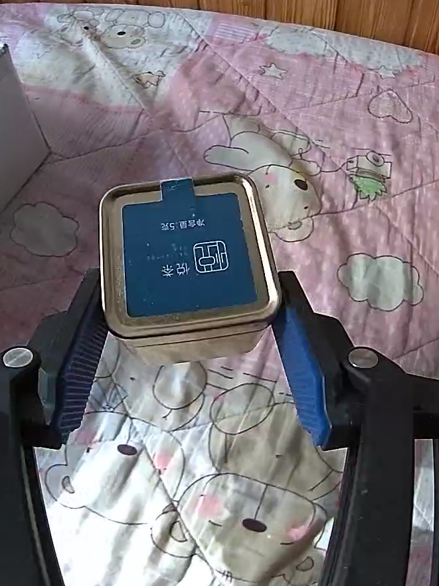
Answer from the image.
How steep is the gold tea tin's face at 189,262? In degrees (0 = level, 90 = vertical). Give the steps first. Normal (right, down, forward): x=0.03, y=-0.29, z=-0.96
Up: x=-0.01, y=-0.40, z=-0.92
Result: 7°.
